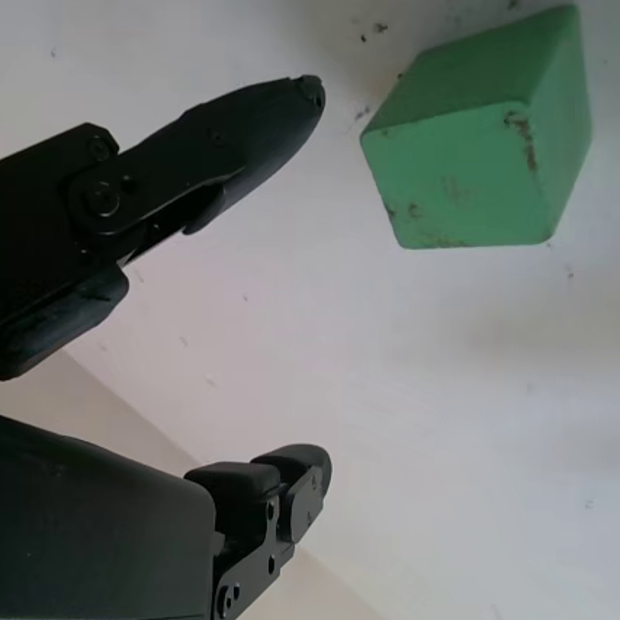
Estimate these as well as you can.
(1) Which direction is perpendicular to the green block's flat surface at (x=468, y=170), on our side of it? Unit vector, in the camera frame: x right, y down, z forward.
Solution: [-0.43, 0.68, -0.59]
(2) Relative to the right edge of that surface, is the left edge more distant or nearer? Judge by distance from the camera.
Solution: more distant
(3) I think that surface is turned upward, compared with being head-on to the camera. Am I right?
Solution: no
